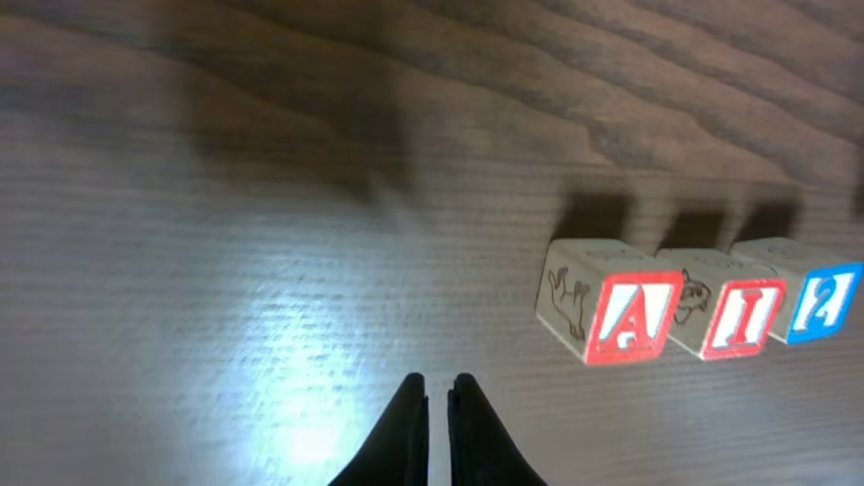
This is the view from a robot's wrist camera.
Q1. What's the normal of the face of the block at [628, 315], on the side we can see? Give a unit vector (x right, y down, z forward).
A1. [0.27, 0.32, -0.91]

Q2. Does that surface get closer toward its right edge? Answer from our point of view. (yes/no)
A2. No.

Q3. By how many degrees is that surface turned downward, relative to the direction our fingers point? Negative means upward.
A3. -7

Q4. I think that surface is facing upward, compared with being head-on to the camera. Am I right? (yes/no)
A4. No.

